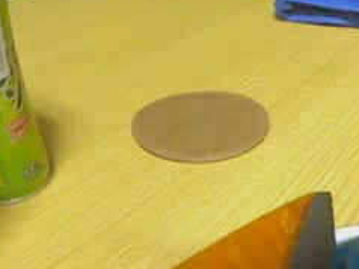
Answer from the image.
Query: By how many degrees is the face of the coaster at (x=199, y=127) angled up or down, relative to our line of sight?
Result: 59 degrees up
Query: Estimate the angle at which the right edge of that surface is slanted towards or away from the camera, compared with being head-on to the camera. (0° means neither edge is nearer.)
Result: 6 degrees towards
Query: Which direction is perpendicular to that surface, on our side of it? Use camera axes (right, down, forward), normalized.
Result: x=-0.08, y=-0.85, z=-0.52
